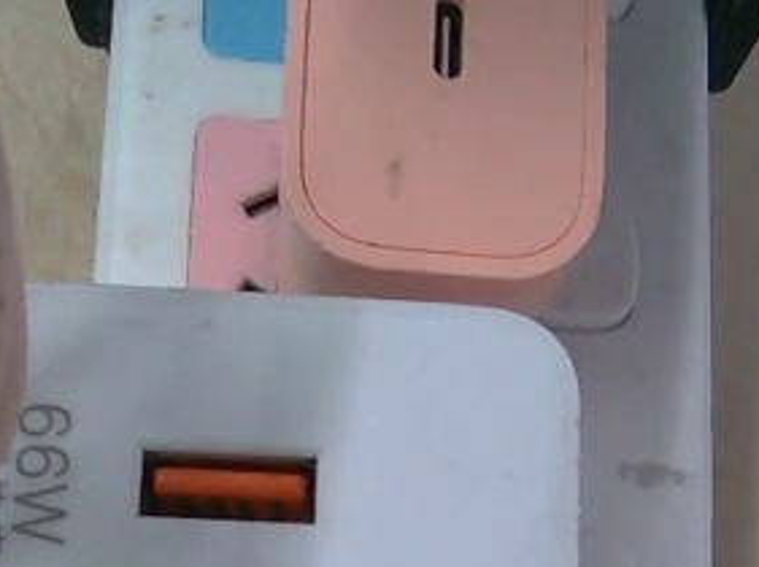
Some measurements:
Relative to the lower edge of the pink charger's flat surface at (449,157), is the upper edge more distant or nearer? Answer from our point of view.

More distant

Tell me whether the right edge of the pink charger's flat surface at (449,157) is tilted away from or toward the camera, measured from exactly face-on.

Away

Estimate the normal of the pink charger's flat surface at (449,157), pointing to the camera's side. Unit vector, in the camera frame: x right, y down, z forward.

[0.11, -0.40, -0.91]

